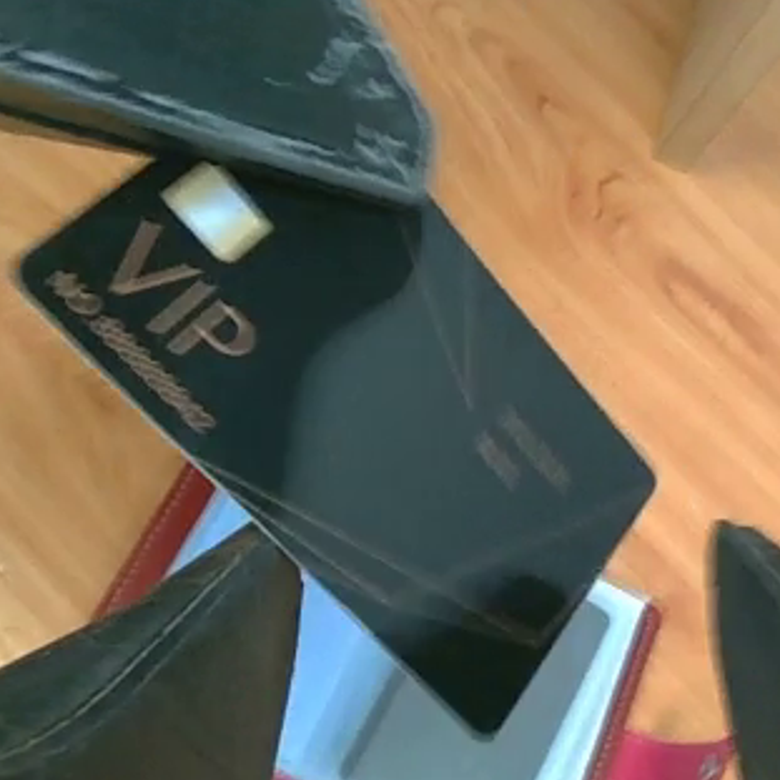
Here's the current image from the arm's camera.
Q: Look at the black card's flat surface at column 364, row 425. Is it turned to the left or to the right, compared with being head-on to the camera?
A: right
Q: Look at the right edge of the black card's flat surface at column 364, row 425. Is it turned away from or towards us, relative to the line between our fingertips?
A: away
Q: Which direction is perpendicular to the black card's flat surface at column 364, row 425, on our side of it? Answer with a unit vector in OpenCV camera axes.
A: x=0.35, y=-0.20, z=-0.91
